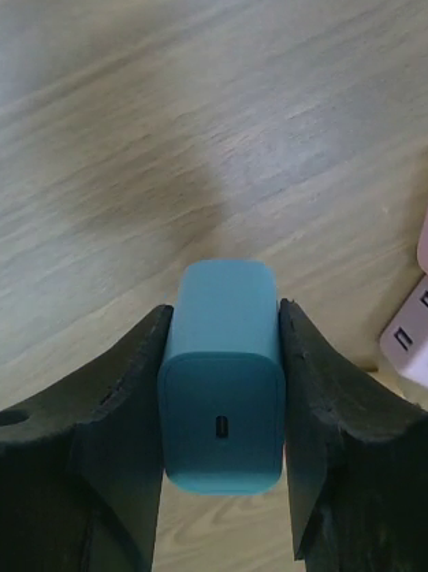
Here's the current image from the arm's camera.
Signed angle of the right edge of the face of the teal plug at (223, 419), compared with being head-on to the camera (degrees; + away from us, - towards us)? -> -5
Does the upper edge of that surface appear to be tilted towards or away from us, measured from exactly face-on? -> Towards.
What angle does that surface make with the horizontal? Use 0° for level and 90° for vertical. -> 16°.
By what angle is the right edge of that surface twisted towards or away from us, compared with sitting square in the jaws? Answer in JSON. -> {"direction": "towards", "degrees": 2}
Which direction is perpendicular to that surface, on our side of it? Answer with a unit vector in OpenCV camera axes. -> (-0.09, 0.42, -0.90)
